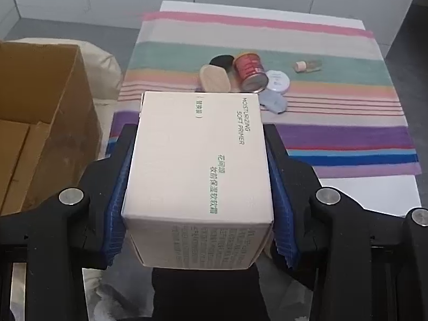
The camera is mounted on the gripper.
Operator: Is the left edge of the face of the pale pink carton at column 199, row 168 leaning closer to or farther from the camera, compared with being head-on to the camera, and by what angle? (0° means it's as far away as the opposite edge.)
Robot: Closer by 1°
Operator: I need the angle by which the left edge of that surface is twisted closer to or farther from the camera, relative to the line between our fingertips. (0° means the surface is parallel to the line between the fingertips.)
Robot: 0°
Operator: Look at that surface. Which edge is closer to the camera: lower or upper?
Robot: Lower
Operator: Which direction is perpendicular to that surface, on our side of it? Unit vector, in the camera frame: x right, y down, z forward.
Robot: [0.05, -0.54, -0.84]
